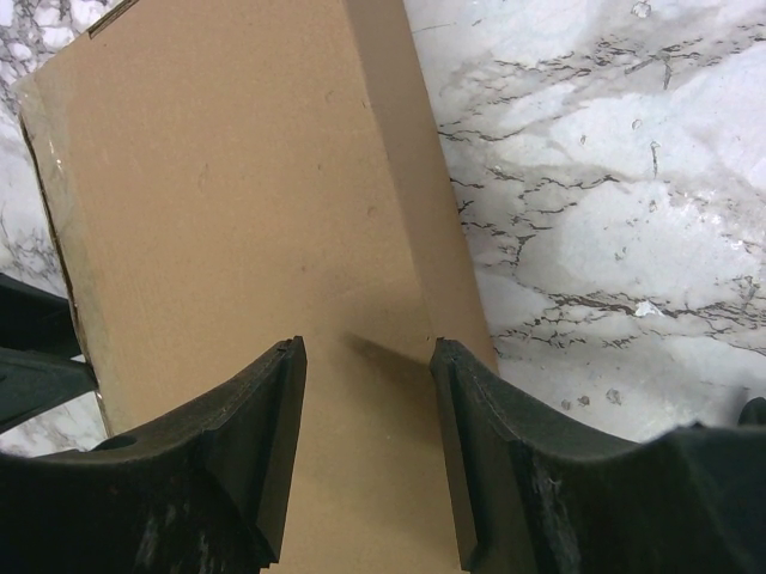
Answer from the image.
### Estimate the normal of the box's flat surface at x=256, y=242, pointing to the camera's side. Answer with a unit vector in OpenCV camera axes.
[-0.42, 0.13, -0.90]

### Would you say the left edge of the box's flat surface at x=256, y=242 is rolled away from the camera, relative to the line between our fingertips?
yes

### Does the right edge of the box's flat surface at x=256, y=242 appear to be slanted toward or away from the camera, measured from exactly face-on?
toward

